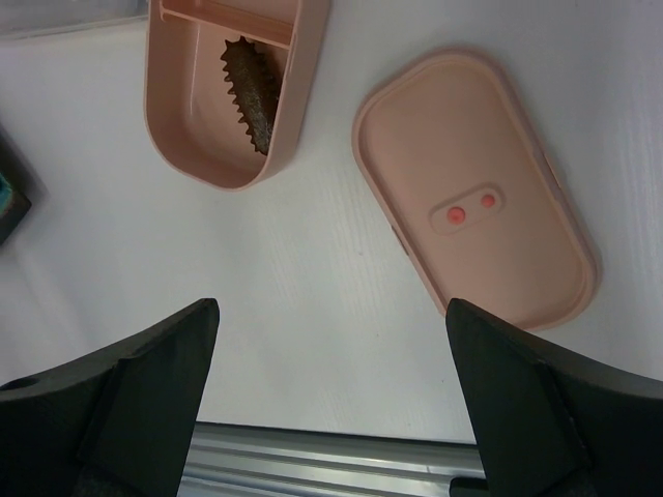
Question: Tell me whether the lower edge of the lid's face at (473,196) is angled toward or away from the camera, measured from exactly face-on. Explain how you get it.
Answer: Normal (right, down, forward): (-0.39, 0.35, -0.85)
Result: Away.

